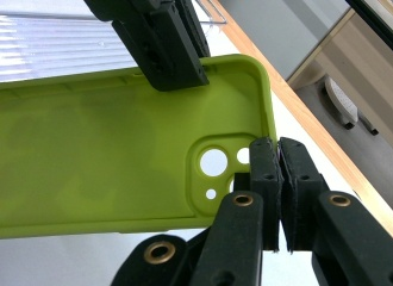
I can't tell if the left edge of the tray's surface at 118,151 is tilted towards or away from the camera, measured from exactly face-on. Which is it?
Away.

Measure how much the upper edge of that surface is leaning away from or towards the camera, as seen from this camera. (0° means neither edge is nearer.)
Away by 16 degrees.

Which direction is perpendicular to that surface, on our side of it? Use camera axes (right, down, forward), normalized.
x=-0.27, y=-0.26, z=-0.93

